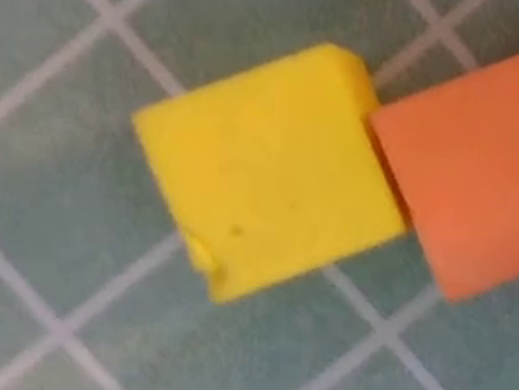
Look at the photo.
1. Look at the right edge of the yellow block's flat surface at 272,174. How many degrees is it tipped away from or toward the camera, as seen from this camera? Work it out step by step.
Normal (right, down, forward): (-0.20, 0.06, -0.98)
Result: 11° toward
